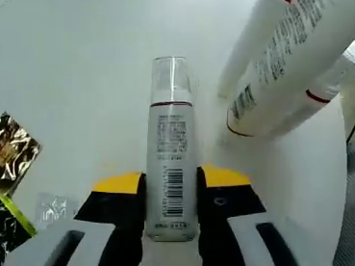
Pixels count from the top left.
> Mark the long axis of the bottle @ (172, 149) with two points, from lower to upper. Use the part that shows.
(171, 240) and (170, 57)
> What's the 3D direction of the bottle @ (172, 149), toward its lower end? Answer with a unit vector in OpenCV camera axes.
[0.03, 0.94, -0.34]
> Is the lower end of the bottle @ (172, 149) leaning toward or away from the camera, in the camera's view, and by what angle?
19° toward the camera.
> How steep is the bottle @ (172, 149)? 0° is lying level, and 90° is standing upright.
0°.
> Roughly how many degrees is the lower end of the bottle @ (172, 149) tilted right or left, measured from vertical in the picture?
0°.
